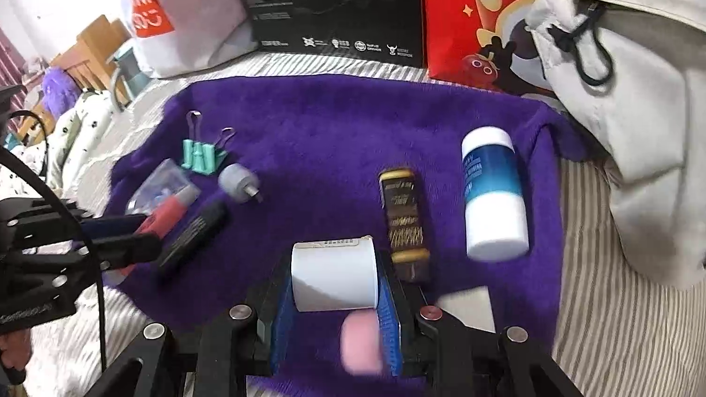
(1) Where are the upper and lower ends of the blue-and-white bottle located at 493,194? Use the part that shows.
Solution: 483,126 and 497,262
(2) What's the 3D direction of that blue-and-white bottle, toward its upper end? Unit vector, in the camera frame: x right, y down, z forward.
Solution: x=0.16, y=-0.87, z=0.47
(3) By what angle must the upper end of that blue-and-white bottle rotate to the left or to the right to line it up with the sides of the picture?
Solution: turn it 6 degrees to the right
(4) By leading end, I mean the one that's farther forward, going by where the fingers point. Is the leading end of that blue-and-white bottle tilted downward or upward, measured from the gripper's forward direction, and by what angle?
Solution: 45 degrees upward
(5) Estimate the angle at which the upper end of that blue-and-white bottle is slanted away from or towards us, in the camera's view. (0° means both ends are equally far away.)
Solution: 31 degrees away from us
